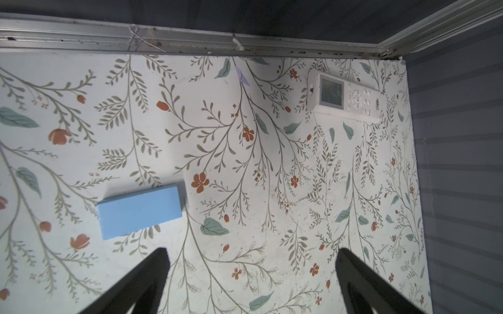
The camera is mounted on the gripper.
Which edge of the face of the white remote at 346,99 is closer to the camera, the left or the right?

left

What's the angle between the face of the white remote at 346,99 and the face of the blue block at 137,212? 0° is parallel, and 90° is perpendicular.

2 degrees

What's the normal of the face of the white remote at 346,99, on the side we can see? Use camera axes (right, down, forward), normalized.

x=0.43, y=0.00, z=-0.90

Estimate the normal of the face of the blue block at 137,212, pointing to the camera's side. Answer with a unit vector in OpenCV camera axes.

x=0.45, y=-0.03, z=-0.89

